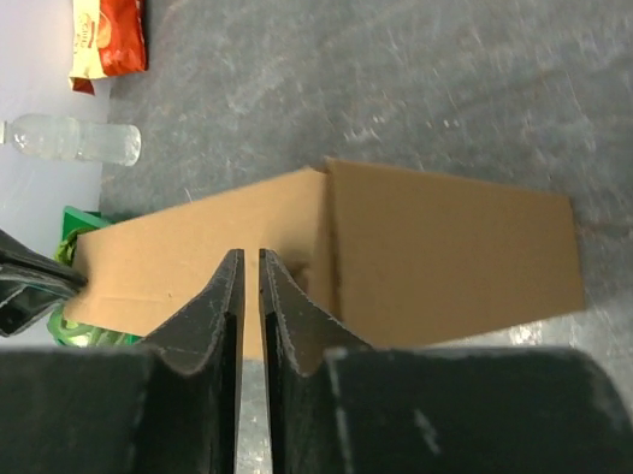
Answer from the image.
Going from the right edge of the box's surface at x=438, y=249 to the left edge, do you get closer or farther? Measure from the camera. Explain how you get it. Normal (right, down, forward): (0.68, -0.08, -0.73)
Result: closer
